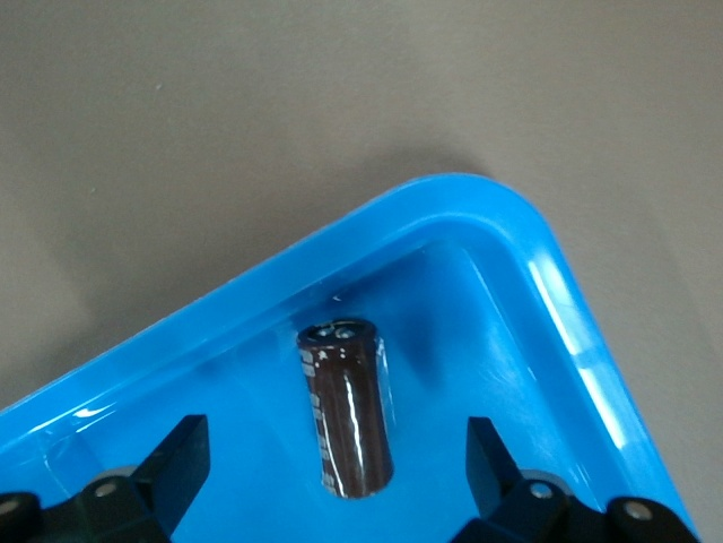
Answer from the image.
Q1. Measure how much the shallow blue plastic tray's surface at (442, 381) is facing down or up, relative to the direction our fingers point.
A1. 8 degrees down

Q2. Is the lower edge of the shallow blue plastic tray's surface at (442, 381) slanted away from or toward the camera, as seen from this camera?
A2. Away

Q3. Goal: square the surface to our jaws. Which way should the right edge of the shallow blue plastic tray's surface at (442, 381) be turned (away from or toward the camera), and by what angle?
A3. Turn it 4 degrees away from the camera

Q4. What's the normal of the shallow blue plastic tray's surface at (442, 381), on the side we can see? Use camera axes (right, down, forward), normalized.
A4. (-0.08, 0.21, -0.97)

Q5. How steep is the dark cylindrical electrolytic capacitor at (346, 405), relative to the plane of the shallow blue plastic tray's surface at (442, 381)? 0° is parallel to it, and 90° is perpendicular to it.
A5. 0 degrees

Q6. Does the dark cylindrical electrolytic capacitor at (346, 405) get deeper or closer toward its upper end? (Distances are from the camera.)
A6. Closer

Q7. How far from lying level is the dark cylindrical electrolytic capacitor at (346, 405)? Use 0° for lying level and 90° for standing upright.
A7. 2 degrees

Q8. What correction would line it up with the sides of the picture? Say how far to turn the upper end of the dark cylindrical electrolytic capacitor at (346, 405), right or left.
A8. Turn it 10 degrees right

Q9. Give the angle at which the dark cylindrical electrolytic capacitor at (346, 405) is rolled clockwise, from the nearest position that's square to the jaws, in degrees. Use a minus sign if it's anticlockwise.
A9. -7

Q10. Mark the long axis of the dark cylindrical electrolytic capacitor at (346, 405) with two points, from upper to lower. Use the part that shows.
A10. (332, 321) and (363, 496)

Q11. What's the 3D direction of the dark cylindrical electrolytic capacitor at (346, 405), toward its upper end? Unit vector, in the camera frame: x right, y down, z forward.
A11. (-0.15, -0.97, -0.20)

